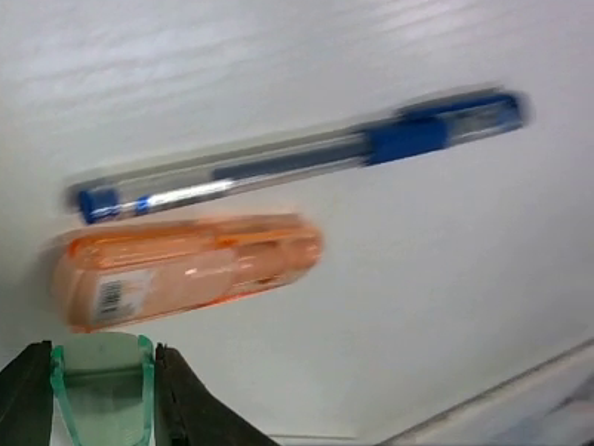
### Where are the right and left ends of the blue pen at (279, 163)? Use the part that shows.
(523, 107) and (79, 209)

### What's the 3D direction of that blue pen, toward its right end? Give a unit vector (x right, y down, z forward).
x=0.78, y=-0.21, z=0.59

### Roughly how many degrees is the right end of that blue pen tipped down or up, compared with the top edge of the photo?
13° up

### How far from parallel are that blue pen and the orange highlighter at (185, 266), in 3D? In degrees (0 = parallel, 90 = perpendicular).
10°

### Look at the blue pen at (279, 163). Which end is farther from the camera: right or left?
right

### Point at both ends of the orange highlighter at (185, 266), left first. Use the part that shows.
(53, 291) and (322, 240)

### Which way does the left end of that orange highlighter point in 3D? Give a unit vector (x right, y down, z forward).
x=-0.71, y=0.11, z=-0.70

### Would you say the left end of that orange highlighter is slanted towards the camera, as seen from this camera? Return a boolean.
true

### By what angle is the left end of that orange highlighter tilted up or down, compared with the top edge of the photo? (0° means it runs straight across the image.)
11° down

